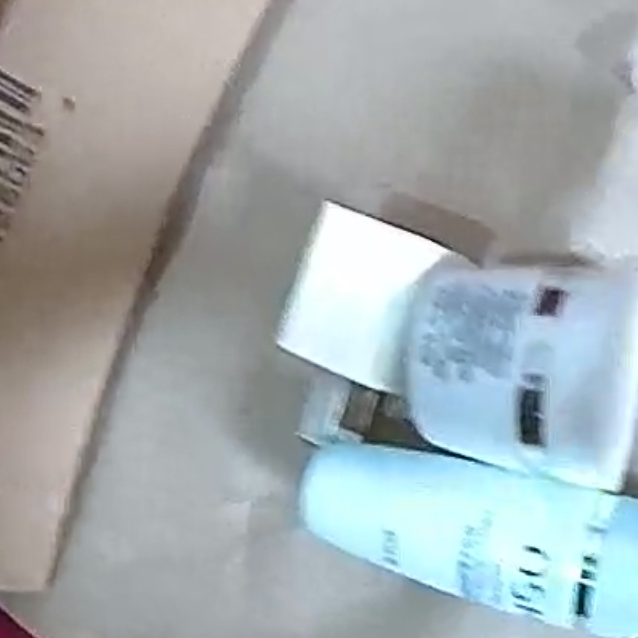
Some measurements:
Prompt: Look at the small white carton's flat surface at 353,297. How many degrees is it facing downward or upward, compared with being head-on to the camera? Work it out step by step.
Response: Normal (right, down, forward): (-0.49, -0.11, -0.87)
Result: up by 9°

